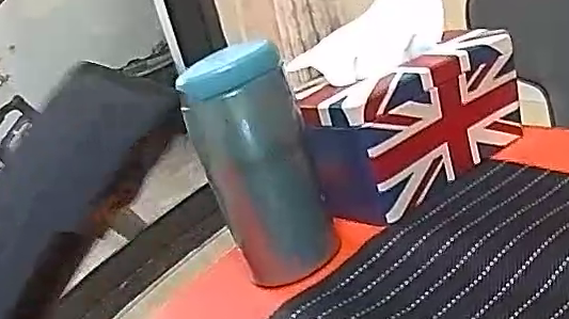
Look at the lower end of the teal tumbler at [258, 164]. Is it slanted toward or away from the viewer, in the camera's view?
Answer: Away.
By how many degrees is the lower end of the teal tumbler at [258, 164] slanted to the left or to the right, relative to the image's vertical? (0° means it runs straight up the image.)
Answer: Right by 20 deg.
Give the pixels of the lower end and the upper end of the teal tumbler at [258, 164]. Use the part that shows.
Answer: [302, 279] and [219, 50]
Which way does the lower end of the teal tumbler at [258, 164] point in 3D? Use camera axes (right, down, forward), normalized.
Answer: [0.33, 0.88, 0.34]
